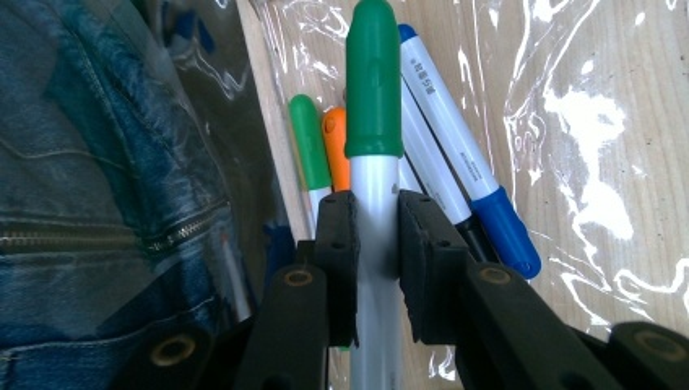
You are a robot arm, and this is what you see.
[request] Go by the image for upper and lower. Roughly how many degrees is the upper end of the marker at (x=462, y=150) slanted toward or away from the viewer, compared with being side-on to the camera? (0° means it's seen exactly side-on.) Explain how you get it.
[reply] Ends: upper (x=396, y=28); lower (x=529, y=277)
Axis, lower to upper (right, down, forward): (-0.47, -0.88, 0.00)
Result: 3 deg toward the viewer
